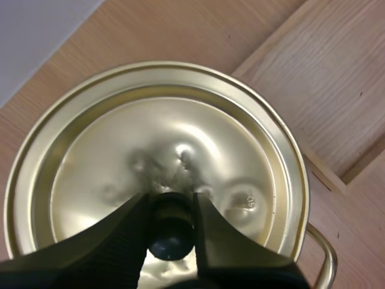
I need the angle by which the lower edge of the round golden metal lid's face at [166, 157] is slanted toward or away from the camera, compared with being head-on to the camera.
13 degrees away
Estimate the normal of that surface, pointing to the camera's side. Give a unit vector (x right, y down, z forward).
x=0.03, y=0.16, z=-0.99
